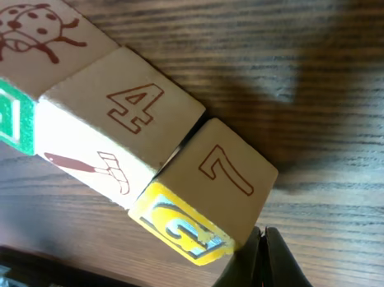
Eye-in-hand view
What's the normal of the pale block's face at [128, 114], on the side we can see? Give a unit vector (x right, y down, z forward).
x=0.31, y=-0.42, z=-0.85
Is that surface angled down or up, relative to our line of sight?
up
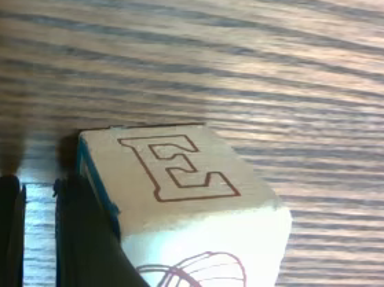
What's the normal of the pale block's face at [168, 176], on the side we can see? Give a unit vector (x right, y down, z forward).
x=0.15, y=-0.86, z=-0.50
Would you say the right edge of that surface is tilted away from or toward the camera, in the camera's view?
away from the camera
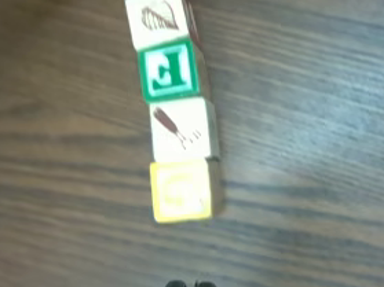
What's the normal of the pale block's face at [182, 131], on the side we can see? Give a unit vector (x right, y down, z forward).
x=-0.22, y=-0.07, z=-0.97
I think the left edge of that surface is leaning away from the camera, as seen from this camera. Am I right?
yes
